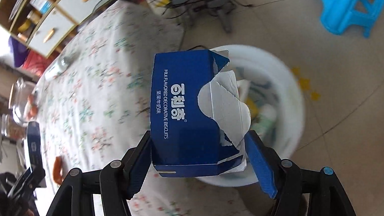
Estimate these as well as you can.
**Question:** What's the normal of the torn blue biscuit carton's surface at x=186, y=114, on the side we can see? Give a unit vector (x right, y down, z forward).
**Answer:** [-0.03, -0.27, -0.96]

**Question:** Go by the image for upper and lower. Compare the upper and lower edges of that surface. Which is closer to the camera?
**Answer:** The lower edge

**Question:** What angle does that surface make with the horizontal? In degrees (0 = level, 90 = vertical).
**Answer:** 14°

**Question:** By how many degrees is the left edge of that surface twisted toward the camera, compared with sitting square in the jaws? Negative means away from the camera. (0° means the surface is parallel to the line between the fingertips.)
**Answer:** 1

